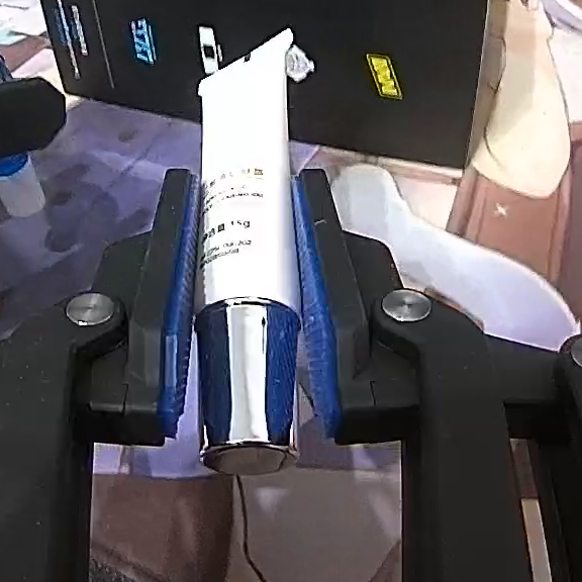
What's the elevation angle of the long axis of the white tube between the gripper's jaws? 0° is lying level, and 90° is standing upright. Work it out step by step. Ends: upper (243,30); lower (250,473)
Axis, lower to upper (right, down, forward): (-0.06, -0.82, 0.57)
Up: (-0.04, -0.61, -0.79)
Result: 3 deg
